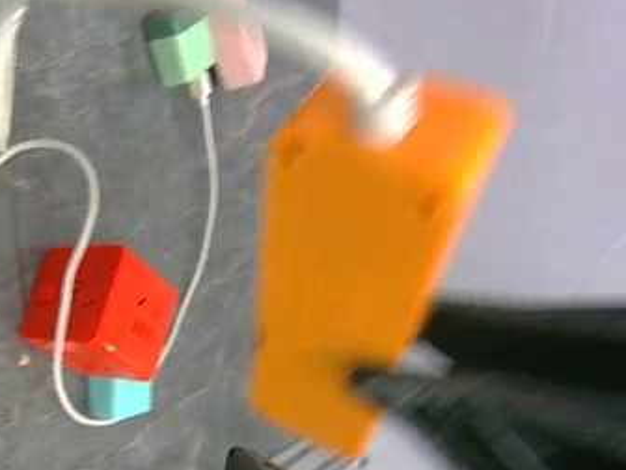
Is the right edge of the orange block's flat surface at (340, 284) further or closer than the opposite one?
closer
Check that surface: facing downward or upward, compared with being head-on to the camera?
down
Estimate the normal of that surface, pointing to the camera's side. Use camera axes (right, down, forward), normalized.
(-0.42, 0.66, -0.62)
